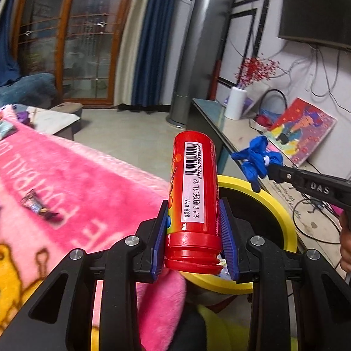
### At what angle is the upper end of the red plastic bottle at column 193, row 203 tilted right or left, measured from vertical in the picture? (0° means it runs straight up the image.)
1 degree right

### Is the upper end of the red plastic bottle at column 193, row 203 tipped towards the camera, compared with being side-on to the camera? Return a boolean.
false

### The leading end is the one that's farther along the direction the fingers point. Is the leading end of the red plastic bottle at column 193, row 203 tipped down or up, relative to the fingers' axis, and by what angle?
38 degrees up

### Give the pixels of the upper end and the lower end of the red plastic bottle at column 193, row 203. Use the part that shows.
column 194, row 131 and column 192, row 274

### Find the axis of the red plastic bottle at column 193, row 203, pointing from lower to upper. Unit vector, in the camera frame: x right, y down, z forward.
x=0.07, y=-0.84, z=0.54

